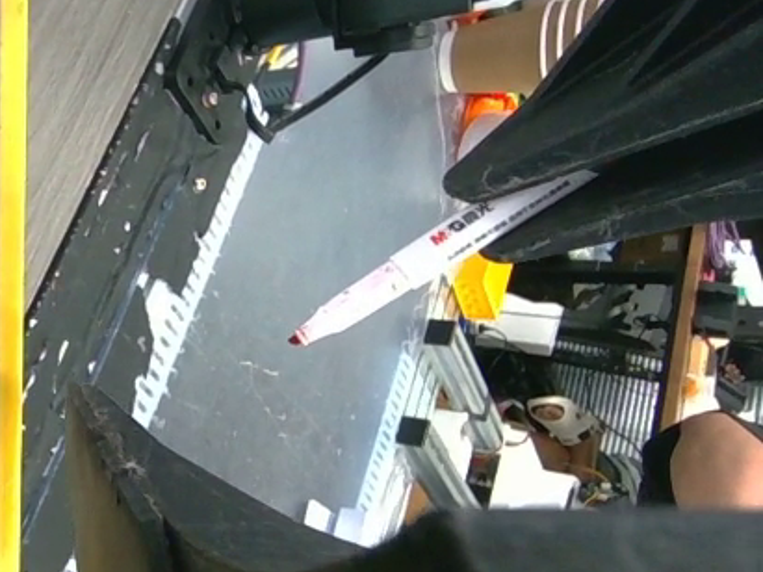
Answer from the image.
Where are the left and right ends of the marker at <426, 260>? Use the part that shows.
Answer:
<290, 342> and <585, 163>
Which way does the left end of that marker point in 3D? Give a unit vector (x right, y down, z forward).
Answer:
(-0.83, 0.56, -0.01)
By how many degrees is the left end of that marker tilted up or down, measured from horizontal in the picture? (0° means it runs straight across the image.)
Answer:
31° down
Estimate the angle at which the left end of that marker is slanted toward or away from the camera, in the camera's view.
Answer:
4° toward the camera
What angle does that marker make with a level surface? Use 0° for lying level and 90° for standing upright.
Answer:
48°
